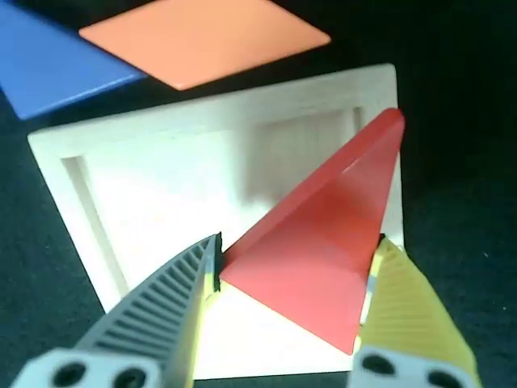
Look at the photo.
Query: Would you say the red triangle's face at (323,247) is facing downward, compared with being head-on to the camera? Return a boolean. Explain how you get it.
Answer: Normal (right, down, forward): [0.02, 0.50, -0.86]
Result: True
